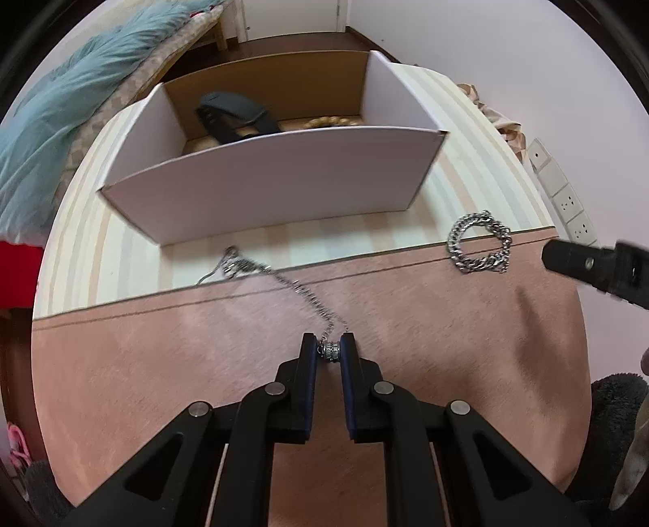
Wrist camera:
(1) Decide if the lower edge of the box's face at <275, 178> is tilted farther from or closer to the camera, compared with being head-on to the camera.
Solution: Farther from the camera.
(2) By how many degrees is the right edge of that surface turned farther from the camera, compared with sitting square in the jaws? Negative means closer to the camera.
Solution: 10
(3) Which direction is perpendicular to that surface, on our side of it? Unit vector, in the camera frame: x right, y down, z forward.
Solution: x=0.16, y=0.92, z=-0.36
